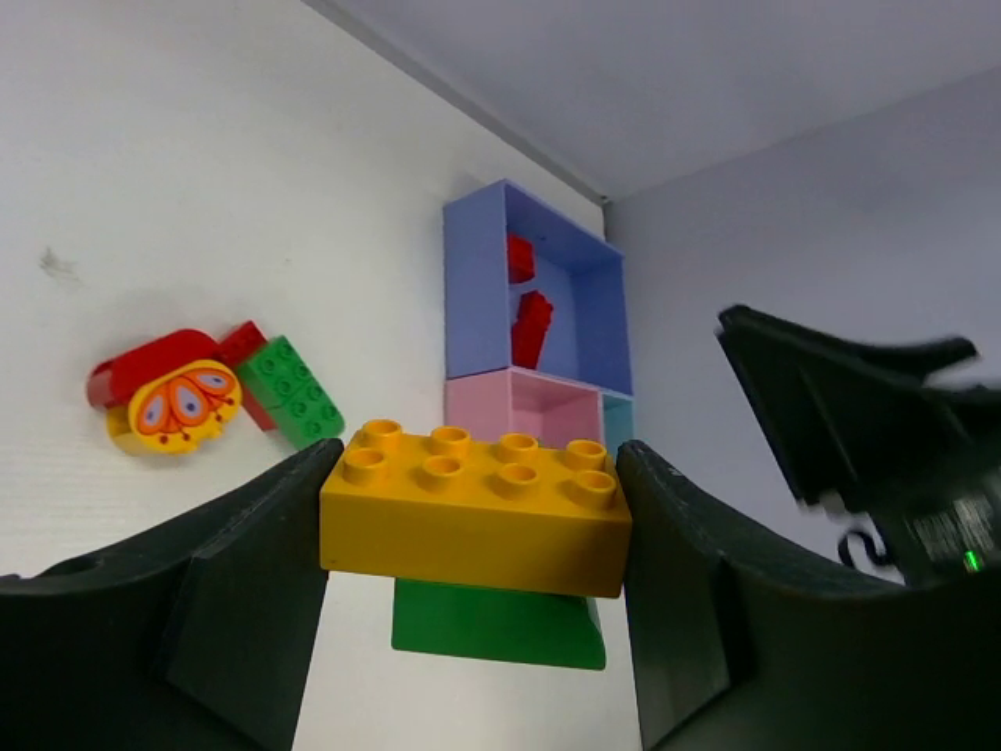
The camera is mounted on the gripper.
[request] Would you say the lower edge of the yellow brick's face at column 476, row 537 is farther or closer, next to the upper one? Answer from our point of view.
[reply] farther
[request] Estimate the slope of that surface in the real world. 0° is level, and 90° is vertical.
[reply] 61°
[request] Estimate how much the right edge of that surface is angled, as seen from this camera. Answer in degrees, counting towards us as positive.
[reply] 5
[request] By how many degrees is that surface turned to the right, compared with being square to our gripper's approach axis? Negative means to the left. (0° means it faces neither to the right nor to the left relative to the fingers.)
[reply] -3
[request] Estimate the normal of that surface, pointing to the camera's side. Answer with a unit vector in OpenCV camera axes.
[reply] (-0.04, 0.32, -0.95)
